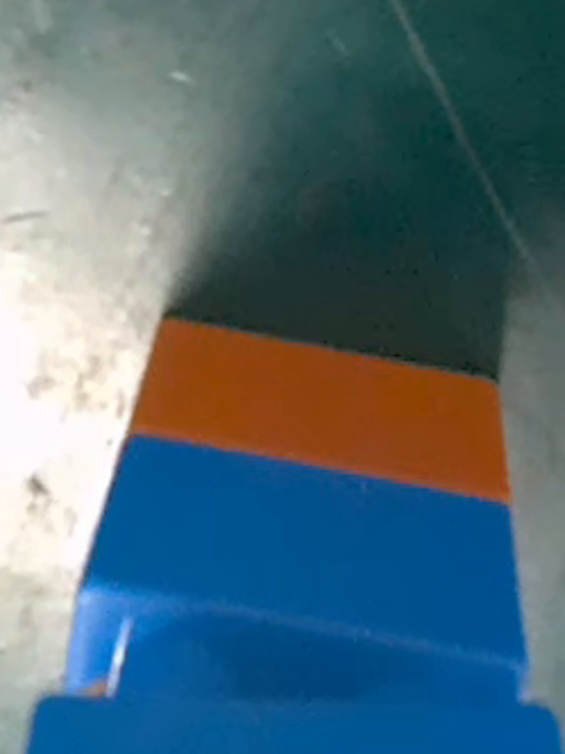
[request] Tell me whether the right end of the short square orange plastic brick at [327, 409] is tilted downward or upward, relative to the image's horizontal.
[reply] Downward.
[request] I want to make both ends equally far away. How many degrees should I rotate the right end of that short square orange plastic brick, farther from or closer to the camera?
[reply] Turn it closer to the camera by 3°.
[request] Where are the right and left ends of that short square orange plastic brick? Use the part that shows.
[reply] [518, 448] and [141, 370]
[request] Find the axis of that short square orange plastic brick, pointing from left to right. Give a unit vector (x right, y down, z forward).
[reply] x=0.98, y=0.19, z=0.03
